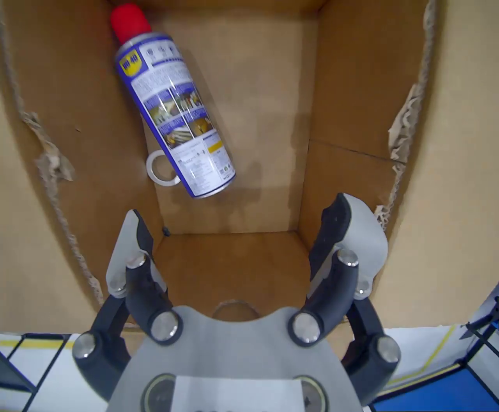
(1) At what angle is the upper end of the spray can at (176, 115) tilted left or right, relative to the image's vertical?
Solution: 27 degrees left.
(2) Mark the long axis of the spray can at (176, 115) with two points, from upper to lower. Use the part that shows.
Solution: (120, 5) and (216, 193)
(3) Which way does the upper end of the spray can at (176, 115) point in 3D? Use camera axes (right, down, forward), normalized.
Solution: x=-0.37, y=-0.82, z=-0.43
